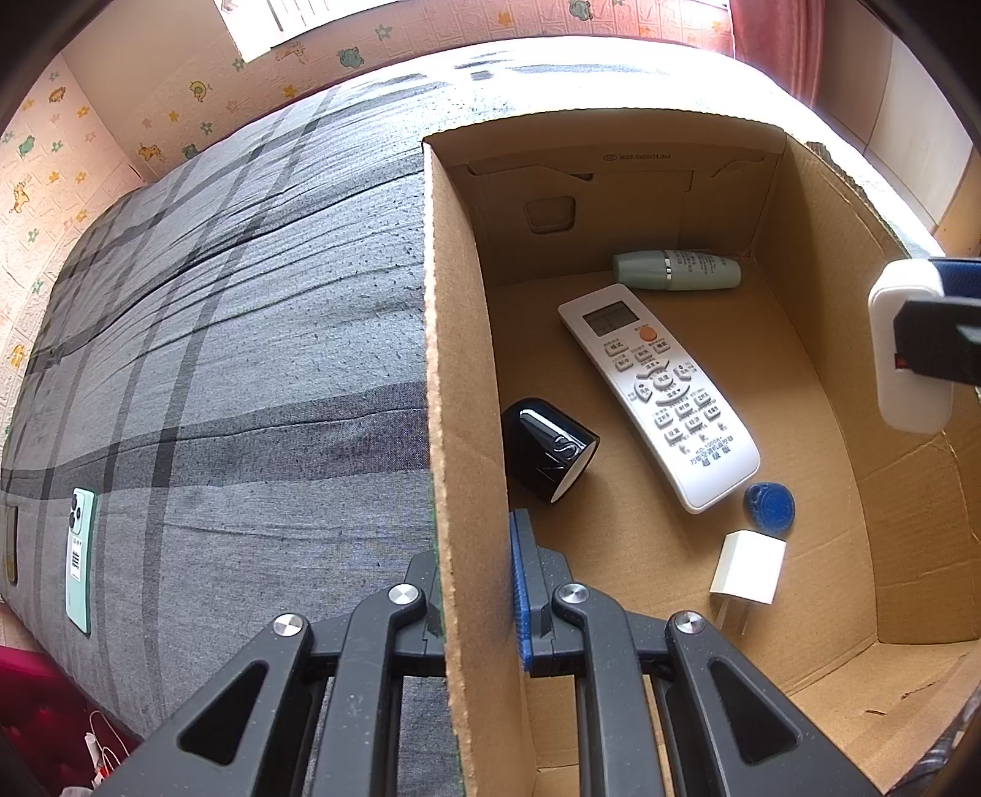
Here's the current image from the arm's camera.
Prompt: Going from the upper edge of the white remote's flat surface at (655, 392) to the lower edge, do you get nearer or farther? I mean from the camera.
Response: nearer

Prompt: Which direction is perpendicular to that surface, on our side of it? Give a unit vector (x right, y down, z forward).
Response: x=-0.22, y=-0.54, z=-0.82

